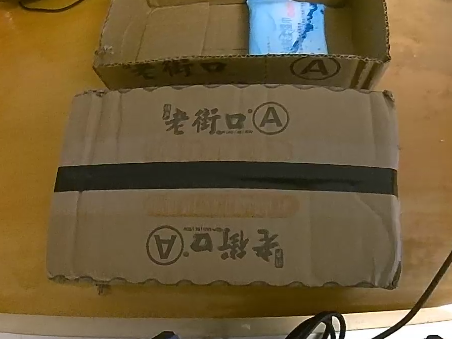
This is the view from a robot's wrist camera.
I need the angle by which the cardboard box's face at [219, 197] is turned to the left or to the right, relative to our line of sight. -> 6° left
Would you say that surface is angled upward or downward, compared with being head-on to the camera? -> Up
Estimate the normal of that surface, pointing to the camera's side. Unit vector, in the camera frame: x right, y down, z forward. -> [-0.09, -0.32, -0.94]
